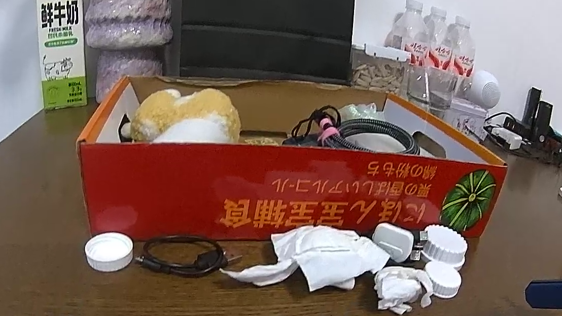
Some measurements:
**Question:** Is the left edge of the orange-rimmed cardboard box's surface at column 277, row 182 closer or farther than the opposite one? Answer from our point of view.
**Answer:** Closer.

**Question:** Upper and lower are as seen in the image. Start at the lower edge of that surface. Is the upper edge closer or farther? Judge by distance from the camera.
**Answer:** Closer.

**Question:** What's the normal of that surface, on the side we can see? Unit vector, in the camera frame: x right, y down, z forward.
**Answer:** x=0.23, y=0.43, z=-0.87

